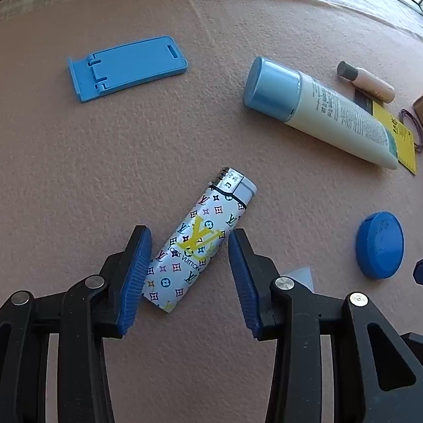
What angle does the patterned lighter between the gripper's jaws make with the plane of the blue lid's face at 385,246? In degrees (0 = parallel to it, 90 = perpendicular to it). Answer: 0°
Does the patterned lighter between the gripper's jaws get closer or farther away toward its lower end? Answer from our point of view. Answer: closer
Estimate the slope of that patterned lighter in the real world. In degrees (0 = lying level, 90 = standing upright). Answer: 1°
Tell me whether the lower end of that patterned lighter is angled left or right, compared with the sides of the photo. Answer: left
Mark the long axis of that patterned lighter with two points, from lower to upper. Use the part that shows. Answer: 152,302 and 240,173
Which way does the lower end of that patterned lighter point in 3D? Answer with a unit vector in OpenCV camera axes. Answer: x=-0.53, y=0.80, z=-0.28
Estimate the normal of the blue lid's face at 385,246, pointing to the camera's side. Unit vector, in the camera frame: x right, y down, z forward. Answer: x=0.23, y=-0.17, z=-0.96
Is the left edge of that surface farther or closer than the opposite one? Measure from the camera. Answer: closer
